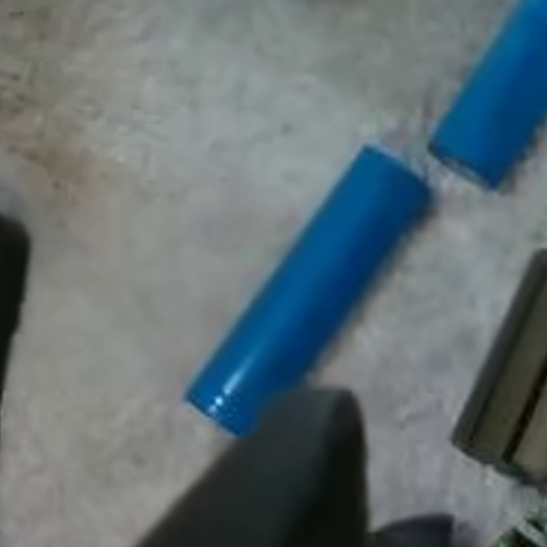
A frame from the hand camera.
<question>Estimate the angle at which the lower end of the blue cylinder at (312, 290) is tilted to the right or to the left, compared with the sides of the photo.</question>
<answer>35 degrees left</answer>
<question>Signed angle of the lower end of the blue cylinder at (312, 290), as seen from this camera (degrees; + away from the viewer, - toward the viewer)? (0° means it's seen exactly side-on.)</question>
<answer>-2</answer>
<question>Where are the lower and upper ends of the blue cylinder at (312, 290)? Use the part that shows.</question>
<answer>(219, 423) and (402, 163)</answer>
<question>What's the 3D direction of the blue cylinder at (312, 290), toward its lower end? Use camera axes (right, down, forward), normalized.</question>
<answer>(-0.57, 0.82, -0.03)</answer>
